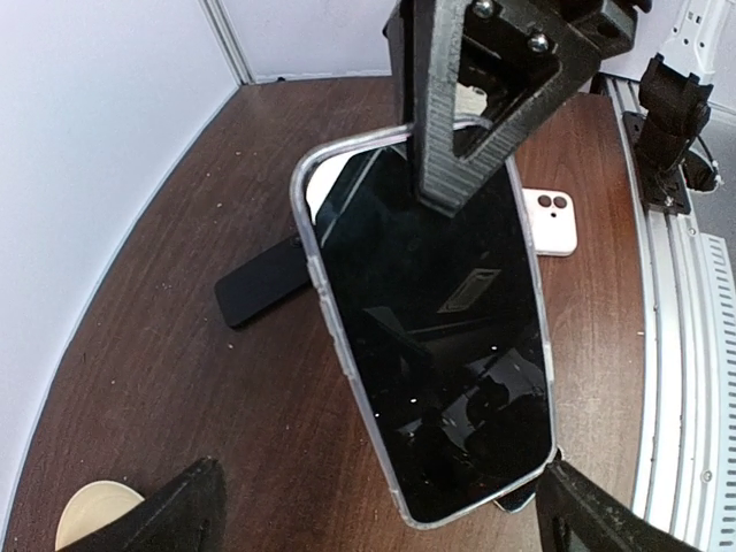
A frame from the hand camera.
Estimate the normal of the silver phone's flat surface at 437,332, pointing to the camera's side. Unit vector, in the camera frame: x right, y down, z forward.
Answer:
x=0.19, y=0.11, z=-0.98
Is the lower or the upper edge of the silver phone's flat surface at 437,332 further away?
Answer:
the lower edge
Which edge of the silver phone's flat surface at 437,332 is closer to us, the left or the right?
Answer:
the left edge
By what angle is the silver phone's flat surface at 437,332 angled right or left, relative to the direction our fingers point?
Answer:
right by 13°
